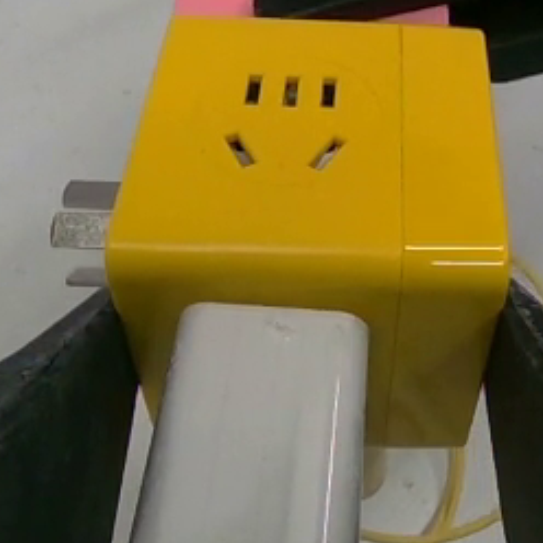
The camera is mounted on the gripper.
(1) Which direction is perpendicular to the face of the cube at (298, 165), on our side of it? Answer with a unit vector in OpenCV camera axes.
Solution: x=-0.05, y=-0.56, z=-0.82
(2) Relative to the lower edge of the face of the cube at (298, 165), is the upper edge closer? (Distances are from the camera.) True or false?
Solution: false
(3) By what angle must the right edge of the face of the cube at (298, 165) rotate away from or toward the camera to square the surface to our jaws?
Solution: turn it toward the camera by 1°
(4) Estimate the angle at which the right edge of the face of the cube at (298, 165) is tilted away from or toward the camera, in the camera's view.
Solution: toward by 2°
